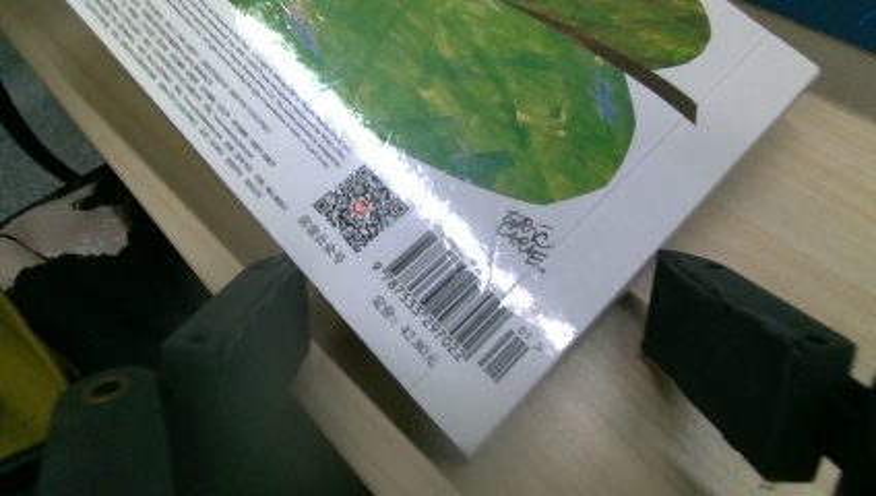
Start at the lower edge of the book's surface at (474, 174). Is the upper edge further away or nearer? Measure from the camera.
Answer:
further away
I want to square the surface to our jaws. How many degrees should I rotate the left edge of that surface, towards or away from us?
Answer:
0 deg
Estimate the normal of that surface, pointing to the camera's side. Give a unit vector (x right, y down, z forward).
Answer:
x=0.01, y=-0.23, z=-0.97
